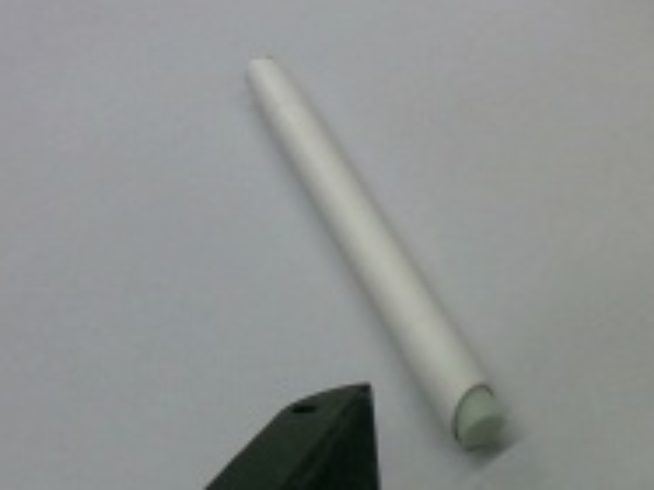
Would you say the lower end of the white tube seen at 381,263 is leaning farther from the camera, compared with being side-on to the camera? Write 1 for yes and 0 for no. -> 0
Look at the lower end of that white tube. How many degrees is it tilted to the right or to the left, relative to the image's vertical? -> To the right by 32°
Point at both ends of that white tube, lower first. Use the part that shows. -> 491,442 and 256,59
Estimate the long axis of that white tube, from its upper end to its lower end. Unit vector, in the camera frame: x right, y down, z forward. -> (0.31, 0.58, -0.75)
